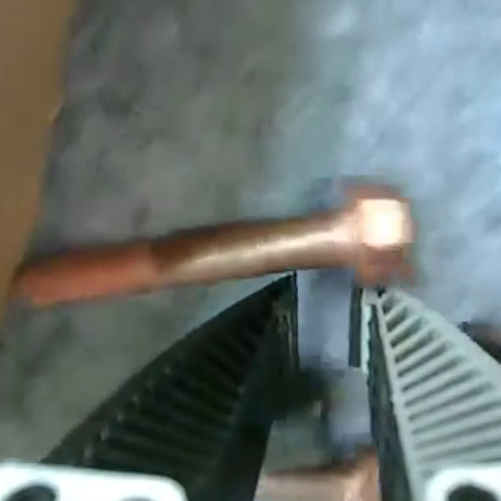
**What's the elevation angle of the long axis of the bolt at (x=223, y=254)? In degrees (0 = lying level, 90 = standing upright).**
2°

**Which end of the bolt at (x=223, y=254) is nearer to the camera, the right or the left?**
the right end

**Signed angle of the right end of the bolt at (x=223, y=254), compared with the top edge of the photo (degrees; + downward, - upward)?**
-8

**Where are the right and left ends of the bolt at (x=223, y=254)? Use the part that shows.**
(x=413, y=227) and (x=10, y=284)

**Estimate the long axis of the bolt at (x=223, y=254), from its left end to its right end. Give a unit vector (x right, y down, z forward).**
(0.96, -0.13, -0.25)

